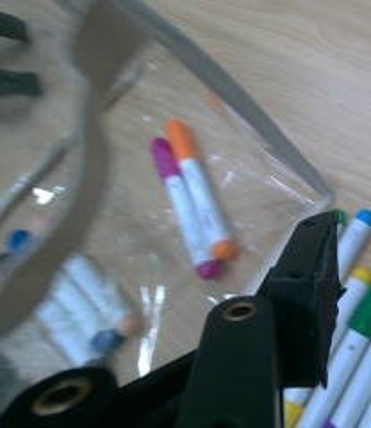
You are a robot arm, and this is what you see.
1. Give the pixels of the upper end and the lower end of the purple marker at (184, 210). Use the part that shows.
(156, 138) and (210, 279)
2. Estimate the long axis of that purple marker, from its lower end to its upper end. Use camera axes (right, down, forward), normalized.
[-0.27, -0.78, 0.56]
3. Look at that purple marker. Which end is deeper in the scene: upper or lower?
the upper end
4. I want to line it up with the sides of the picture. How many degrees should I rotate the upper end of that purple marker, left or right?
turn it right by 21 degrees
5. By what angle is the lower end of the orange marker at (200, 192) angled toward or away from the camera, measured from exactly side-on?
toward the camera by 37 degrees
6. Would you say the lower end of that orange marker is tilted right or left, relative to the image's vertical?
right
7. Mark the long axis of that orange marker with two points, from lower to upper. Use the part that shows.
(227, 259) and (172, 120)
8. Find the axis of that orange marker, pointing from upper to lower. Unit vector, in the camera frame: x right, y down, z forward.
[0.26, 0.79, -0.56]
